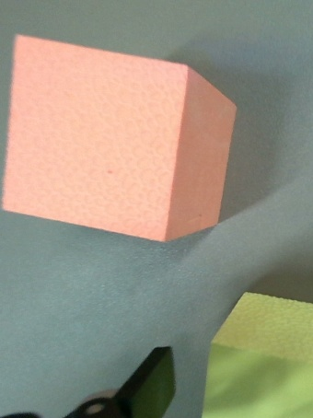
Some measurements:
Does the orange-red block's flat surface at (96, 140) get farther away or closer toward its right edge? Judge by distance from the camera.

Closer

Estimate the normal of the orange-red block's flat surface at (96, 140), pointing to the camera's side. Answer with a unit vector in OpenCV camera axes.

x=-0.43, y=0.07, z=-0.90

